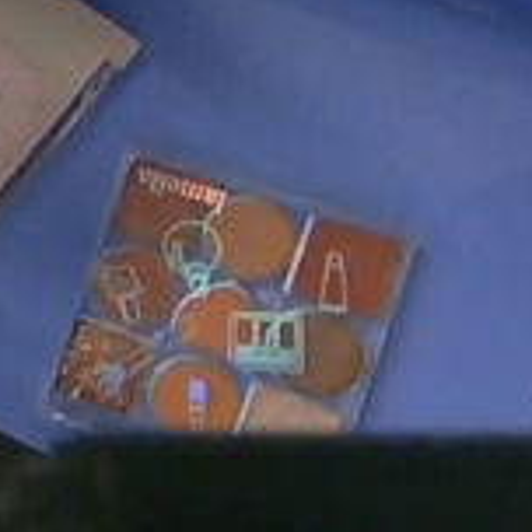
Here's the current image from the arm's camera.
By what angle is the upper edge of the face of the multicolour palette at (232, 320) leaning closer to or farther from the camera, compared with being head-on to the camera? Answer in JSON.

{"direction": "none", "degrees": 0}

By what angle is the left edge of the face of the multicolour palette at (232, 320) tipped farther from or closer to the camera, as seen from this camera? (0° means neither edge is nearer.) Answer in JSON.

{"direction": "closer", "degrees": 6}

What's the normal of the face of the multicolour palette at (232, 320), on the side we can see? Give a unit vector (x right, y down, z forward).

[0.13, -0.04, -0.99]

